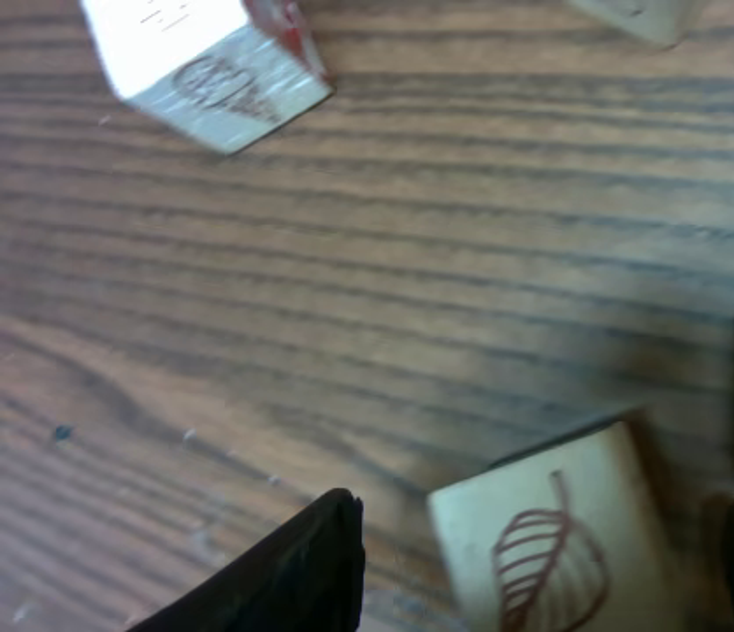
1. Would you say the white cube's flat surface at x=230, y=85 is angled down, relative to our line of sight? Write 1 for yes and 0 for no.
1
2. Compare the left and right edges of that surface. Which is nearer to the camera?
left
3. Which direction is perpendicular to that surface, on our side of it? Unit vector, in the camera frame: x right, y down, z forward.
(0.35, 0.88, -0.32)
